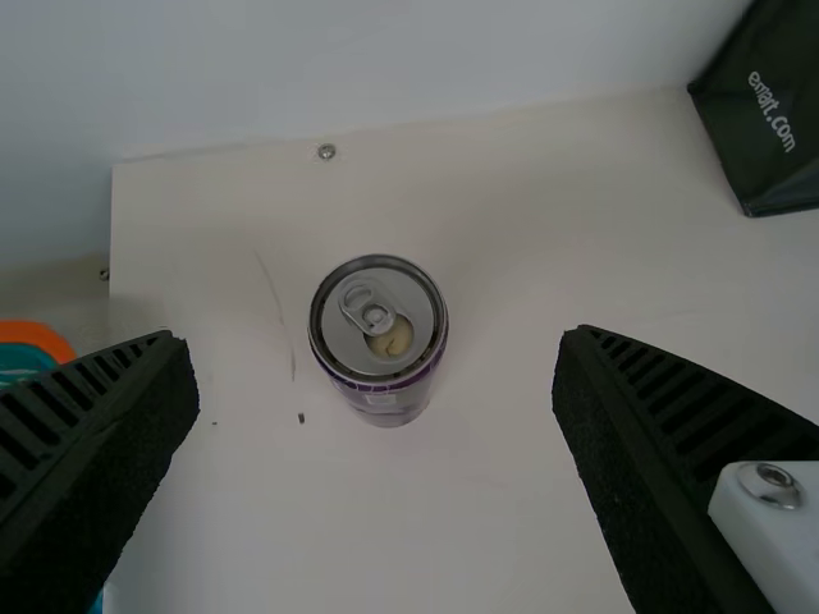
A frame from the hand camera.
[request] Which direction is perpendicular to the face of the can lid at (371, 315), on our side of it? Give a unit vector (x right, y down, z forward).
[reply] (0.04, -0.21, -0.98)
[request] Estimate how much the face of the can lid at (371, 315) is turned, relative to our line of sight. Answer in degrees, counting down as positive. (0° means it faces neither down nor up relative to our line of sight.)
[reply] -11
